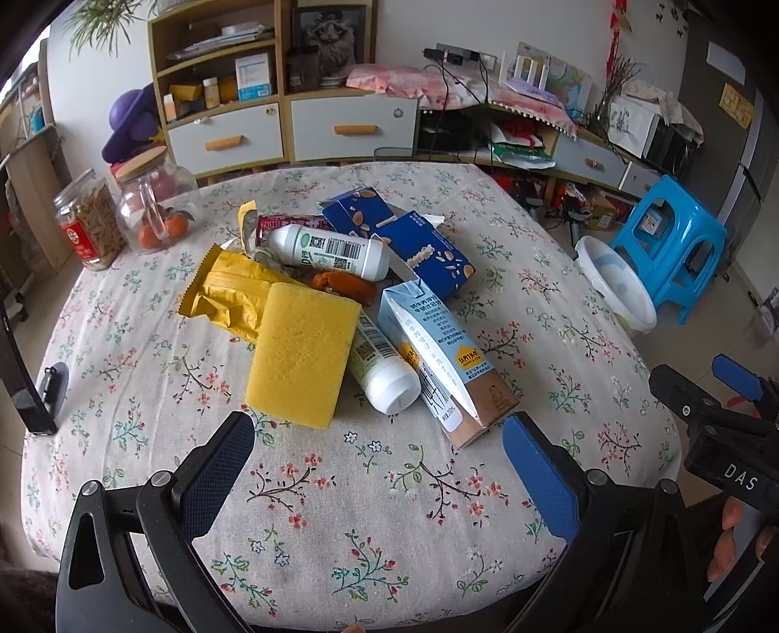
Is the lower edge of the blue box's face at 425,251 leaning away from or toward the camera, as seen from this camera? toward the camera
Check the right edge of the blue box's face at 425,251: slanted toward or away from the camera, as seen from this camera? away from the camera
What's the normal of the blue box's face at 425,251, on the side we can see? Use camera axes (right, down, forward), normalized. [0.22, -0.37, -0.90]
